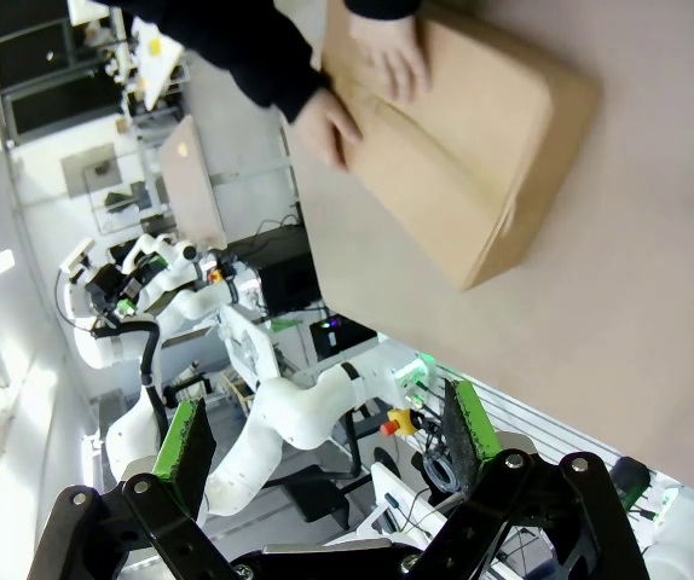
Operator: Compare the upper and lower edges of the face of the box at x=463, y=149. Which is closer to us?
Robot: Upper
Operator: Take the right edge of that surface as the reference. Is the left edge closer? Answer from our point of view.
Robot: No
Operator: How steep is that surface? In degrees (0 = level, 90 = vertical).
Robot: 2 degrees
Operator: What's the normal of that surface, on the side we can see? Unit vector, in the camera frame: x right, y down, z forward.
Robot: [-0.81, 0.33, -0.48]
